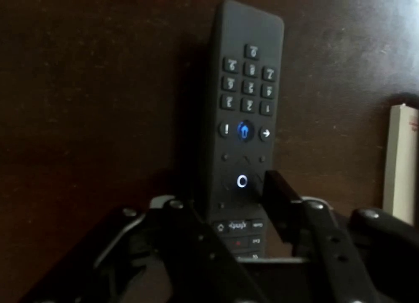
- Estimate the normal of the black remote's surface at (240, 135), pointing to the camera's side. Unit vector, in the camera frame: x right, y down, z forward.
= x=0.49, y=0.03, z=-0.87
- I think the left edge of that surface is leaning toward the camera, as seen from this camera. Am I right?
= Yes.
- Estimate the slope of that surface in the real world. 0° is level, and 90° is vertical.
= 3 degrees.
